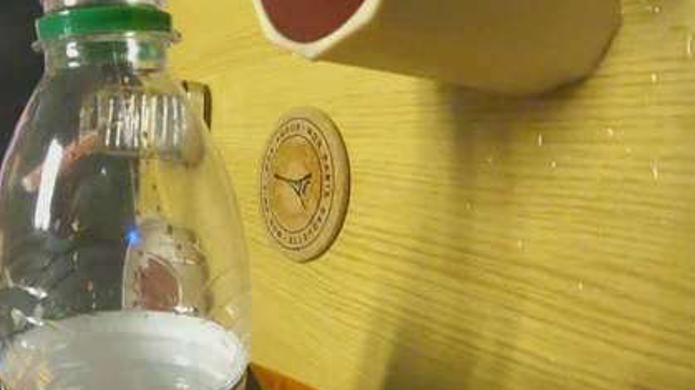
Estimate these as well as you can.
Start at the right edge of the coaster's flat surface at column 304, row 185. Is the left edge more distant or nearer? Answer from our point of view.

More distant.

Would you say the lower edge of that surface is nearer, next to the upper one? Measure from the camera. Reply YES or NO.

YES

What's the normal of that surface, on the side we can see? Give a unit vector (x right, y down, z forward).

x=-0.79, y=-0.09, z=-0.61

